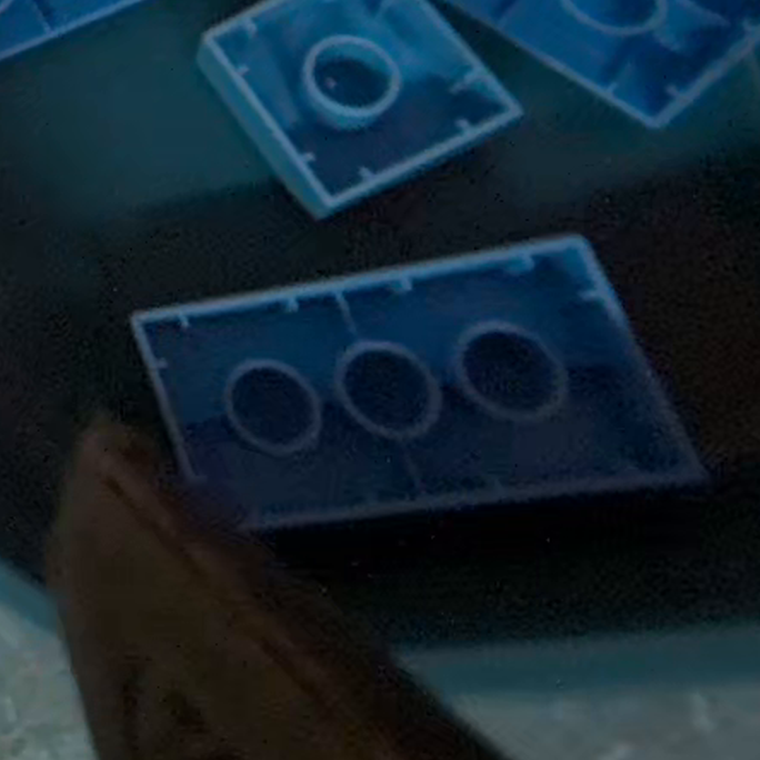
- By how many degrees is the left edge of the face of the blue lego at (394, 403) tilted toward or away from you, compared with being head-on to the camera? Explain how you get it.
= Normal (right, down, forward): x=0.15, y=-0.01, z=-0.99
Result: Toward me by 9 degrees
